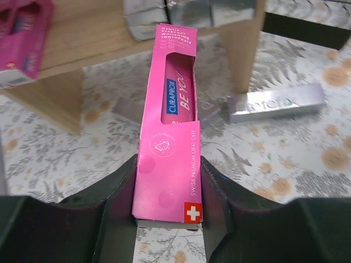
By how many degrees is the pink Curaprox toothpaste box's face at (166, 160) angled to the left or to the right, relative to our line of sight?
3° to the right
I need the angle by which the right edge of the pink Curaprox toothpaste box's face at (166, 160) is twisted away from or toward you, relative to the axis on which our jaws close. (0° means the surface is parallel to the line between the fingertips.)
4° away from me
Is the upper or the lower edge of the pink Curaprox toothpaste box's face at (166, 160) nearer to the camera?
the lower edge
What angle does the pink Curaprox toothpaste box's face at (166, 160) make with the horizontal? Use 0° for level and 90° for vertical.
18°
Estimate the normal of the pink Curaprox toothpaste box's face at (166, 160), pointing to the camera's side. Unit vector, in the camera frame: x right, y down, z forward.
(0.09, -0.50, -0.86)
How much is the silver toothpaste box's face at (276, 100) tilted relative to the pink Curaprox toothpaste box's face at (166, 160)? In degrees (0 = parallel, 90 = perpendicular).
19°
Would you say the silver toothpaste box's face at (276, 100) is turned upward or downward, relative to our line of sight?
upward
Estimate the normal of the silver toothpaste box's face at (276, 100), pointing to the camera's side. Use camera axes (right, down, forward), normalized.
(-0.20, -0.35, -0.91)
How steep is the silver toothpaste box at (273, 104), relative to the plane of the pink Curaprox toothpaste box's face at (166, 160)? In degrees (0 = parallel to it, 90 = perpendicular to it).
16°
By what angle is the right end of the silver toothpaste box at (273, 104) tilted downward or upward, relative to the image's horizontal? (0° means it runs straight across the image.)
8° upward
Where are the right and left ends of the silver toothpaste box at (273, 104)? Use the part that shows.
(326, 96) and (228, 110)
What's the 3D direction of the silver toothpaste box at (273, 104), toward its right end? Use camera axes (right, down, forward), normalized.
(0.98, -0.12, -0.15)
